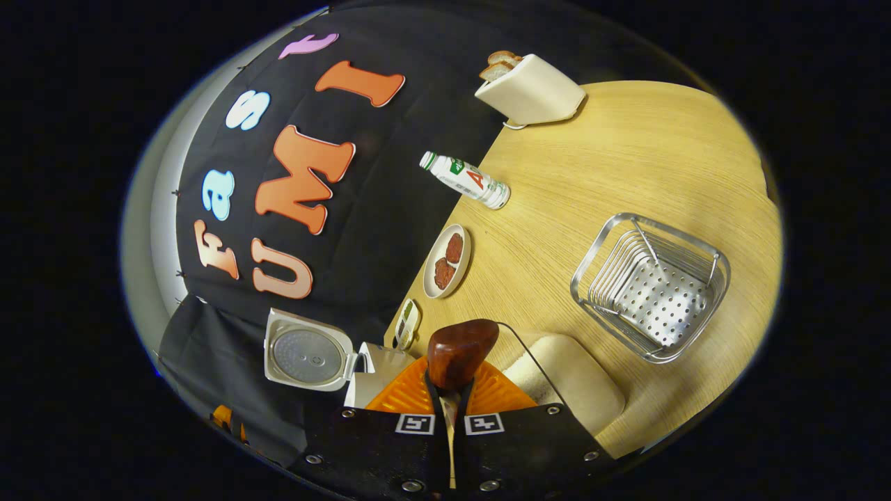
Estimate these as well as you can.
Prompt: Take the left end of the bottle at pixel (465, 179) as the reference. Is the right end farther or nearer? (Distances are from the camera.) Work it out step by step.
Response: Ends: right (506, 202); left (421, 157)
Axis, left to right (right, down, forward): (0.86, 0.42, 0.30)
Result: Farther

